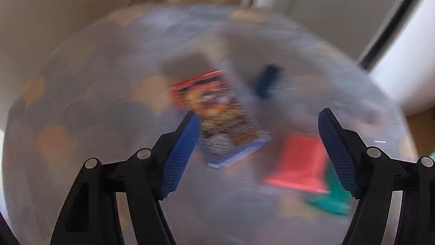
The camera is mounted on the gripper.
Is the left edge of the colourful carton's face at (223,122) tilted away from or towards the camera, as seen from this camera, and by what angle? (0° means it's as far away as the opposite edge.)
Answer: towards the camera by 2 degrees
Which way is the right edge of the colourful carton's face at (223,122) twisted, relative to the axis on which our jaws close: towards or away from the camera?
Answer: away from the camera
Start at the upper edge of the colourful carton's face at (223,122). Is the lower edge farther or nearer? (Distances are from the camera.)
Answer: nearer
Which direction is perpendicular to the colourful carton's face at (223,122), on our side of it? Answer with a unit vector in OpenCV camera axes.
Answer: x=0.01, y=-0.42, z=-0.91
